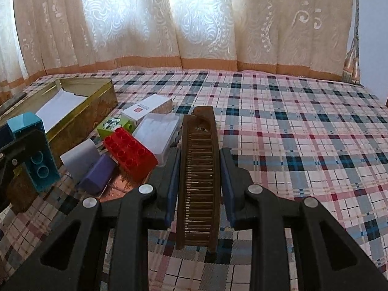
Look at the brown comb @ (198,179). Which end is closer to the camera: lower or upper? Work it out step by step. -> Ends: lower (197,252); upper (199,106)
Axis, upper to lower (right, down, forward): (-0.02, 0.91, -0.42)
Result: the lower end
